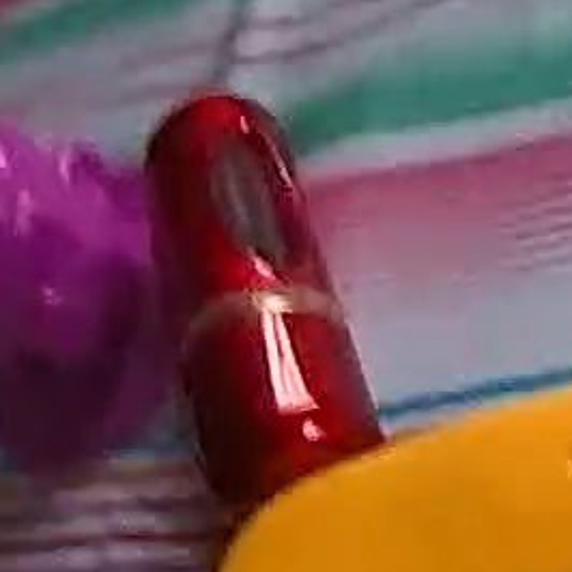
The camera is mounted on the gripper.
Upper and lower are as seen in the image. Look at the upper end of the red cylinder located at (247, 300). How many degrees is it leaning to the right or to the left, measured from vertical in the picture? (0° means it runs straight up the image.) 14° left.
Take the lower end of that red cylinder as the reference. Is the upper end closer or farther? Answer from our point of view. Farther.
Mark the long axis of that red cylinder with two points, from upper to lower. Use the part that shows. (204, 93) and (304, 504)
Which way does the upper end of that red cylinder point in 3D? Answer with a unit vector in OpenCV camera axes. (-0.21, -0.73, 0.65)
